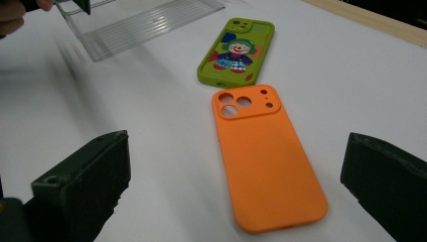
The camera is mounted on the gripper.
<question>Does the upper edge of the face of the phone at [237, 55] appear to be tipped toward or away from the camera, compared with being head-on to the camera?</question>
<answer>Away from the camera</answer>
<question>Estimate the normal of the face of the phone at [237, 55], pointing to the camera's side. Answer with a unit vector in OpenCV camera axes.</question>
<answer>(-0.06, -0.62, -0.78)</answer>
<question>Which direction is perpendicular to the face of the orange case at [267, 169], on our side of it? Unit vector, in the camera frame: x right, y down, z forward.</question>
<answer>(-0.07, -0.60, -0.80)</answer>
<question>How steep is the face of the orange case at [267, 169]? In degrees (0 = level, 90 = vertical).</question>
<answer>1 deg</answer>
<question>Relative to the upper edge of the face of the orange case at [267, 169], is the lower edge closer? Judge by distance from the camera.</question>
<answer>Yes</answer>
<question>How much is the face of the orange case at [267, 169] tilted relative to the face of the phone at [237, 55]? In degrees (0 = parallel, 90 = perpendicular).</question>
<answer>1 deg</answer>
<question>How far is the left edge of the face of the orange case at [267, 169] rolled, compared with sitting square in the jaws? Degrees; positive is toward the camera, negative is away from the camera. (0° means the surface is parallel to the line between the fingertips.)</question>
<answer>-4</answer>
